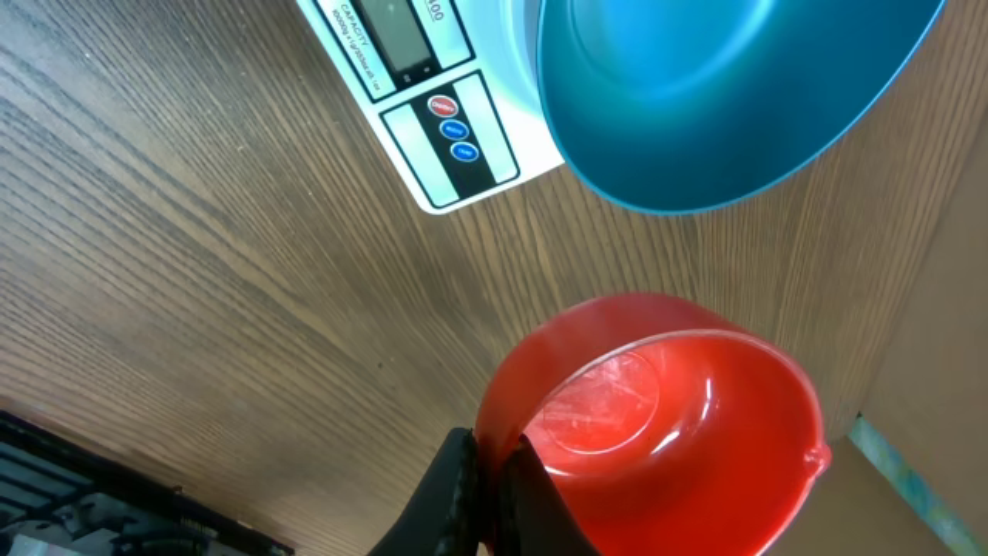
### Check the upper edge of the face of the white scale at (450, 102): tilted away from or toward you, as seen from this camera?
Toward

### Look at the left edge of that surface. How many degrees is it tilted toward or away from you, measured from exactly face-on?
6 degrees toward

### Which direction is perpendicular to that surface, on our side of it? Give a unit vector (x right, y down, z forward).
x=0.16, y=0.69, z=-0.71

